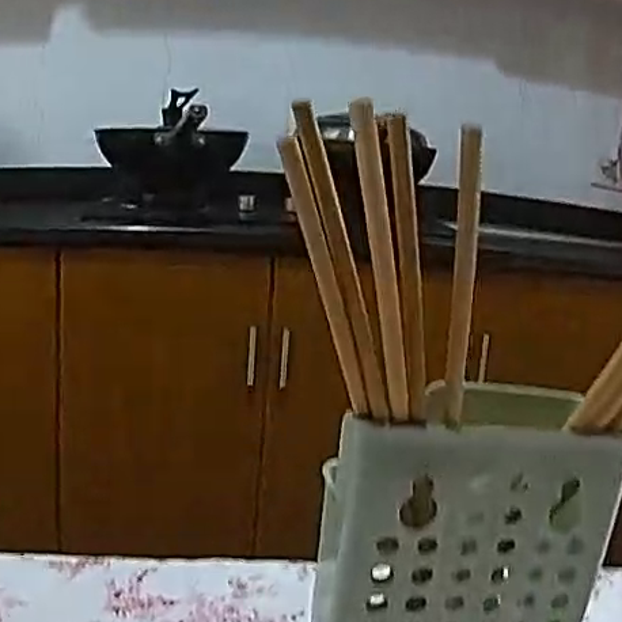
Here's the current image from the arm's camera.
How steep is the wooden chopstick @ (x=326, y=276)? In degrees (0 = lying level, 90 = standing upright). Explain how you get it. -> Ends: lower (x=363, y=416); upper (x=285, y=137)
Axis, upper to lower (right, down, forward): [0.24, 0.84, 0.49]
Up: [0.09, -0.98, -0.16]
Result: 61 deg
